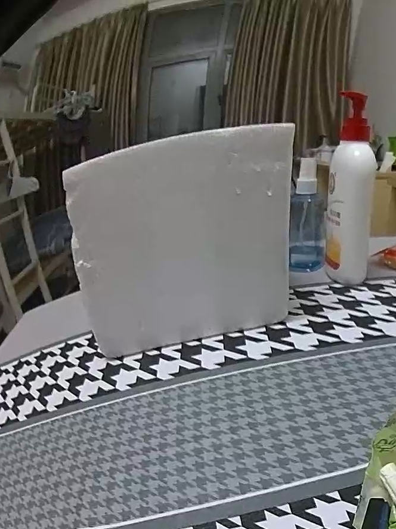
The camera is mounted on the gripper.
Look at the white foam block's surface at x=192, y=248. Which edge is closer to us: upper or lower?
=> upper
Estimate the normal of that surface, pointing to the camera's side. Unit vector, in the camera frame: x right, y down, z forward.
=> [-0.06, 0.32, -0.94]
